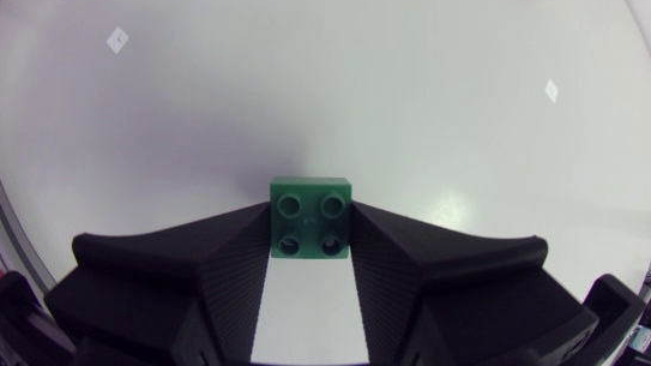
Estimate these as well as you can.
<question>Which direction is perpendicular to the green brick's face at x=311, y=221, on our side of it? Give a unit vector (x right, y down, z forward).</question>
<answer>[0.08, 0.18, -0.98]</answer>
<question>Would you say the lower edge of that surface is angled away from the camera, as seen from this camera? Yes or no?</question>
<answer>yes</answer>
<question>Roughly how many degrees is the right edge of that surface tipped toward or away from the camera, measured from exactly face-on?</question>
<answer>1° away</answer>
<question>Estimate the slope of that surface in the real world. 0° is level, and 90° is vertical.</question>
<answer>4°</answer>
